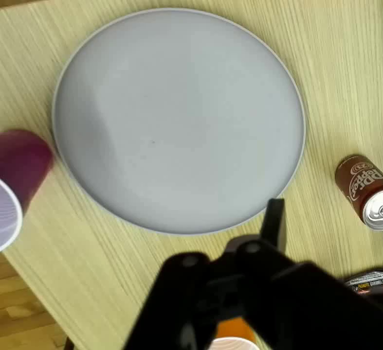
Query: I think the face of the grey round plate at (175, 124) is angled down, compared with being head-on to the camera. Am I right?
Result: Yep
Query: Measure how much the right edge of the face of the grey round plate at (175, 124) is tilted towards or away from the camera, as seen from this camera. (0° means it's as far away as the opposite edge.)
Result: 6 deg towards
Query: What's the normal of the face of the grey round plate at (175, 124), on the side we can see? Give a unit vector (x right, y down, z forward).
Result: [-0.06, 0.42, -0.91]
